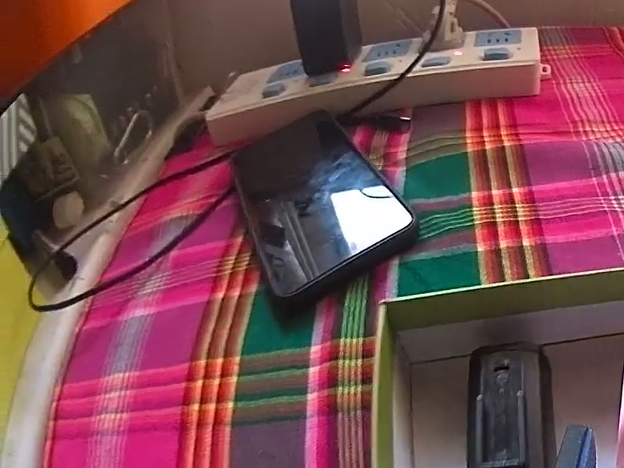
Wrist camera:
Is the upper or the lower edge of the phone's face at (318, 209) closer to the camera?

Lower

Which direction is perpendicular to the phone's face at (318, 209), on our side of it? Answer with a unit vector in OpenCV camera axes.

[-0.35, -0.72, -0.60]

